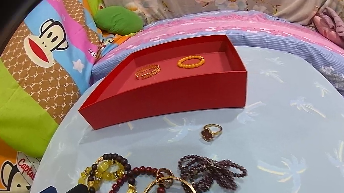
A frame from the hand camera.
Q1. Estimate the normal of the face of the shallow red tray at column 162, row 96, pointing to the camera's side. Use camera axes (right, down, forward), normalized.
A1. [-0.14, 0.59, -0.79]

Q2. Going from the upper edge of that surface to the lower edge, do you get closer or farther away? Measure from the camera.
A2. Farther away

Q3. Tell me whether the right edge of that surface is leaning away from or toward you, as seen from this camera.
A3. Toward

